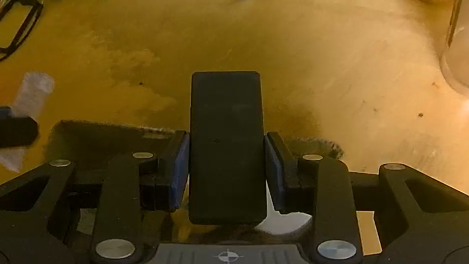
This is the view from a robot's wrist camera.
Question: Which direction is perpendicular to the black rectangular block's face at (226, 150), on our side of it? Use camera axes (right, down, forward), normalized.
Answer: (-0.03, -0.36, -0.93)

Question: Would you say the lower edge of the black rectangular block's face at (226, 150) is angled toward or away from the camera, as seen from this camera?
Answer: toward

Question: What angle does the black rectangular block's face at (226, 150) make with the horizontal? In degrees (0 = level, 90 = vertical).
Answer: 12°

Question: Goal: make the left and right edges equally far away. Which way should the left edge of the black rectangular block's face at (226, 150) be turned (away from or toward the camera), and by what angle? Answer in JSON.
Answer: {"turn": "toward", "degrees": 3}

